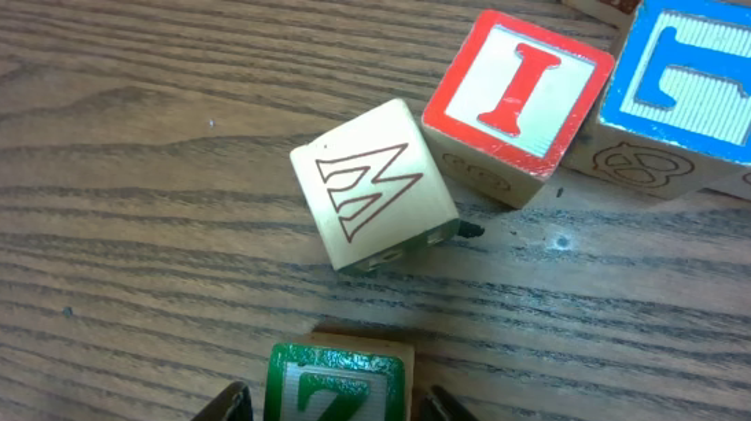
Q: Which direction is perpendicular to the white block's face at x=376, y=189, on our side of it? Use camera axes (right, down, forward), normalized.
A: (-0.15, -0.17, -0.97)
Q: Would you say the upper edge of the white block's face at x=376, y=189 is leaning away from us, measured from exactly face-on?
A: yes
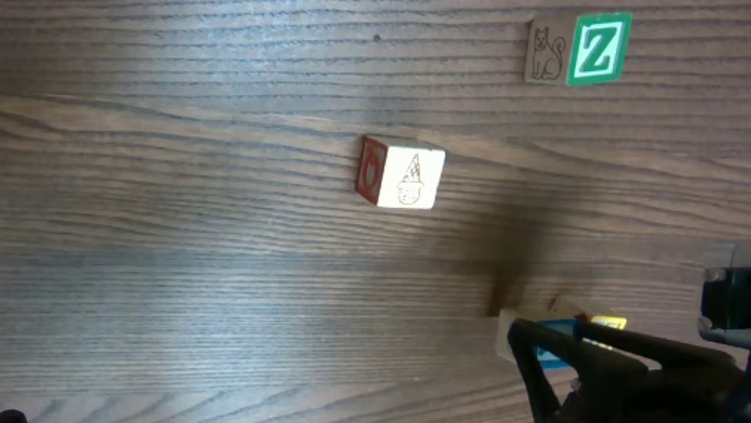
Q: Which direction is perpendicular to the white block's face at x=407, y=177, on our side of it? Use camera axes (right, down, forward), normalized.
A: (0.39, 0.31, -0.87)
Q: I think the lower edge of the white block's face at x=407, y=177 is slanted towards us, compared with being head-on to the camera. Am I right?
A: no
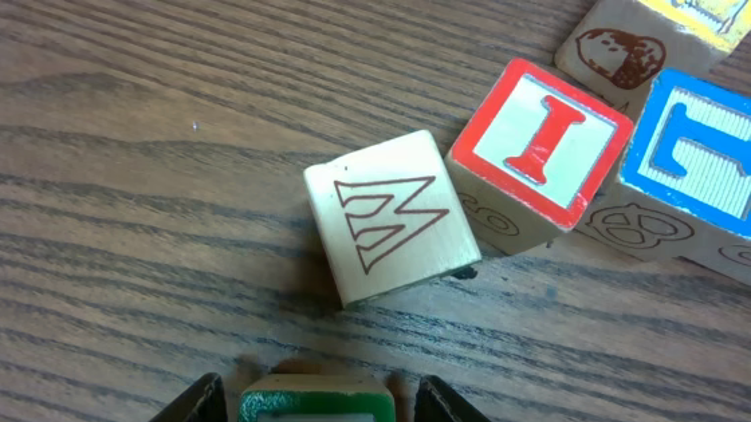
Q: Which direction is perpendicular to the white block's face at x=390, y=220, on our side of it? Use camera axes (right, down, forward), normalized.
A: (0.07, -0.25, -0.97)
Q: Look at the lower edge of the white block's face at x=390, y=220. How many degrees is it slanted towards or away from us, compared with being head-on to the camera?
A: 13° towards
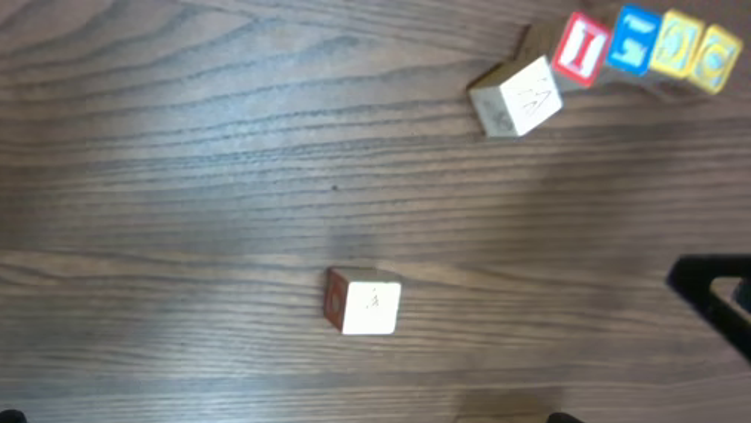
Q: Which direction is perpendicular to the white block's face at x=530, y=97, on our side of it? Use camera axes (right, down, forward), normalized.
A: (0.43, 0.15, -0.89)
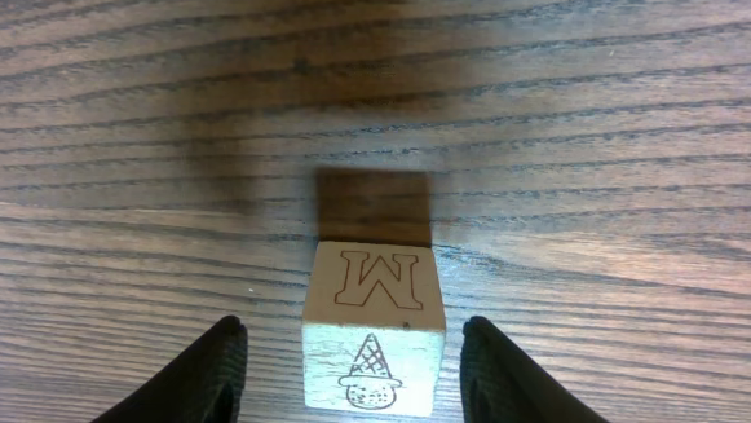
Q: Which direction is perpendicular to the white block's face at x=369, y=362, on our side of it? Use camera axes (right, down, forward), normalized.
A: (-0.01, 0.47, -0.88)
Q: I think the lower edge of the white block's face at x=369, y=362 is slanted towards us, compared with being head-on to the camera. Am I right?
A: no
